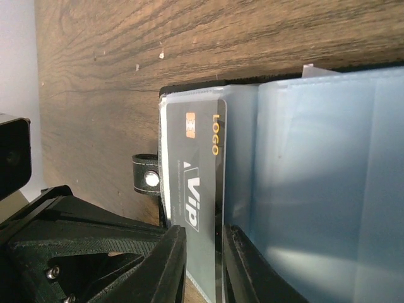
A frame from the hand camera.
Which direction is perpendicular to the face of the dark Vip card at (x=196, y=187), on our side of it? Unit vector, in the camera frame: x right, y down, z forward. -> [-0.86, 0.10, -0.50]
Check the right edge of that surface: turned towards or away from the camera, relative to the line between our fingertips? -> towards
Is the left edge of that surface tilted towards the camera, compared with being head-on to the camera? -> no
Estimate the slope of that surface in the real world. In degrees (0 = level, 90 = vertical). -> 11 degrees
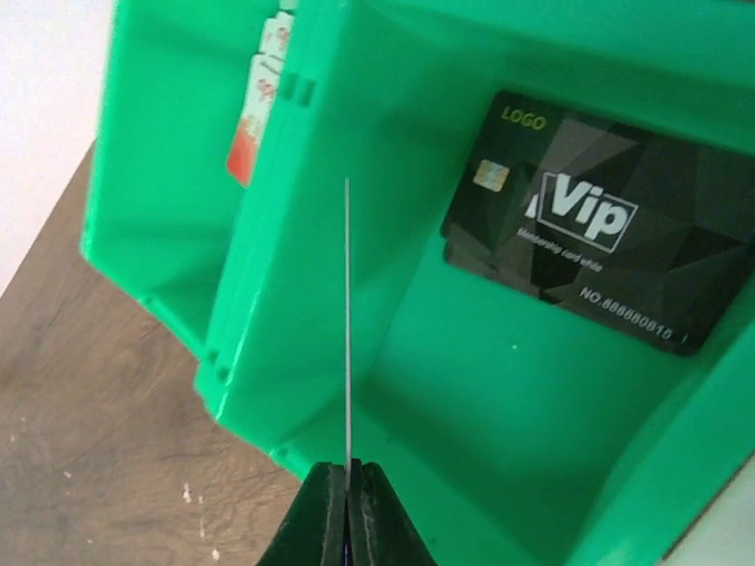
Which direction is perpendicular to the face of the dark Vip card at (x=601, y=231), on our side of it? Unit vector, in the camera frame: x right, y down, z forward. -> [-0.62, 0.04, -0.78]
